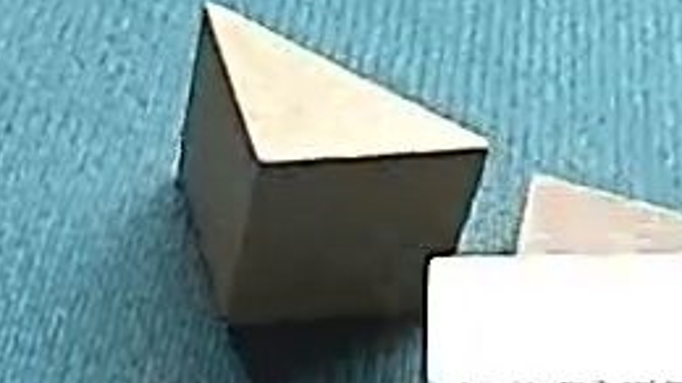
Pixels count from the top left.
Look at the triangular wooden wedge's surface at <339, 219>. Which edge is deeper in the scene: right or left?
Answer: The right edge
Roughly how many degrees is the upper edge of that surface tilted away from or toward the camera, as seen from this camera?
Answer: Toward the camera by 50 degrees
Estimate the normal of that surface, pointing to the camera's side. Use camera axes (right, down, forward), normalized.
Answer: (0.23, 0.73, -0.64)
